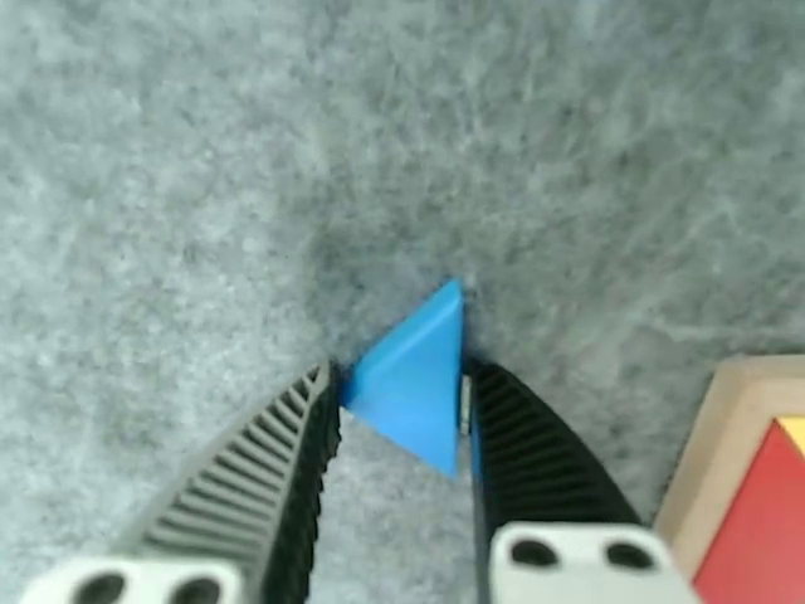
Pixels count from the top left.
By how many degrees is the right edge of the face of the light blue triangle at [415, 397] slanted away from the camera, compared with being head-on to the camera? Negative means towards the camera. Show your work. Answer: Normal (right, down, forward): x=0.03, y=0.51, z=-0.86
Result: 4
